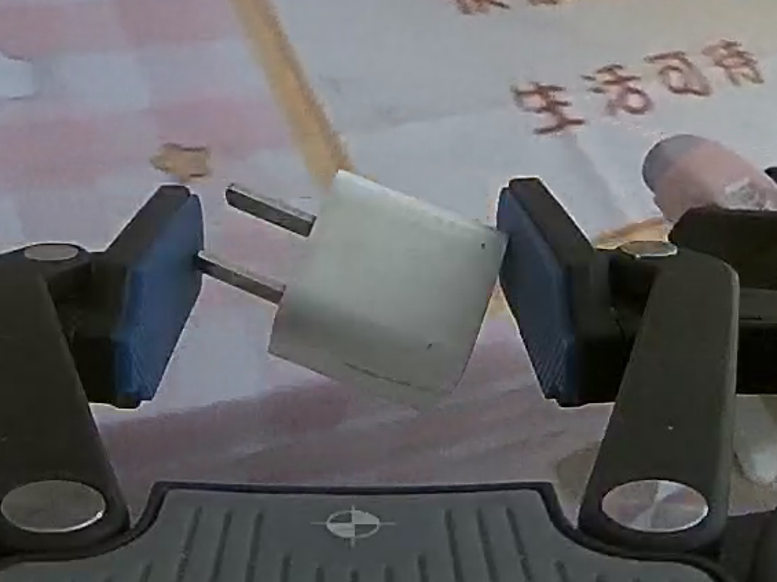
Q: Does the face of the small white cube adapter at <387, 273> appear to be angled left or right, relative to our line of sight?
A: right
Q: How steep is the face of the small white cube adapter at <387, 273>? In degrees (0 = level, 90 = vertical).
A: 16 deg
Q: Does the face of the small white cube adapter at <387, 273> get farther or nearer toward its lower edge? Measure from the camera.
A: nearer
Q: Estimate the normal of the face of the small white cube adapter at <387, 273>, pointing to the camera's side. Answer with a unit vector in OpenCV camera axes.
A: (0.16, -0.31, -0.94)
